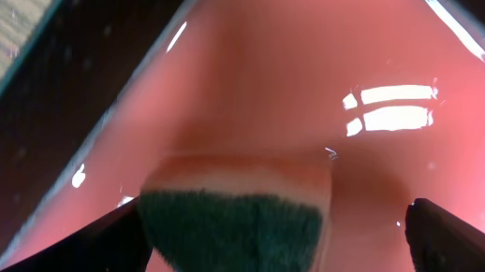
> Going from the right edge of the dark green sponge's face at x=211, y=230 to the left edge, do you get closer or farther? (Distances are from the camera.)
farther
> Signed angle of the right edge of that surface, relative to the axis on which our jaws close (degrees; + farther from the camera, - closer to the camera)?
-5
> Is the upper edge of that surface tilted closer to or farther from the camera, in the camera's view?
closer to the camera
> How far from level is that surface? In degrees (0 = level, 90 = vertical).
7 degrees
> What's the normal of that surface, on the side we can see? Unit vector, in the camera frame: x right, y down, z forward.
(-0.22, 0.17, -0.96)
